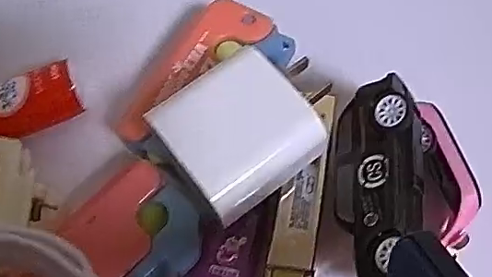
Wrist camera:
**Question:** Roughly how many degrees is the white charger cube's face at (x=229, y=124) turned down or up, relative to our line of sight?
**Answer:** Up by 23 deg

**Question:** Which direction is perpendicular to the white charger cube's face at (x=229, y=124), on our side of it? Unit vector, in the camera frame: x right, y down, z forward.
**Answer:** [-0.01, -0.36, -0.93]

